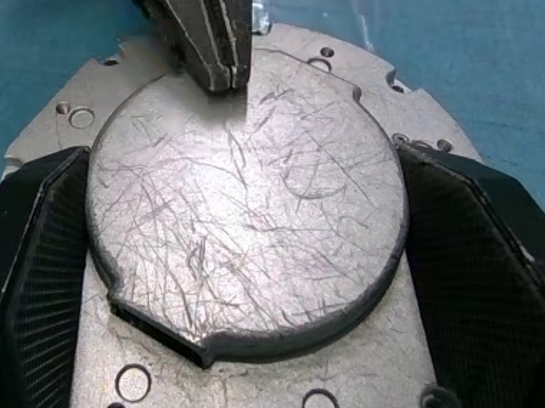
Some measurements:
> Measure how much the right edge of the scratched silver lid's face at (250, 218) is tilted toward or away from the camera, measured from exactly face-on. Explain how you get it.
Normal (right, down, forward): [0.10, -0.49, -0.86]
Result: 5 deg away
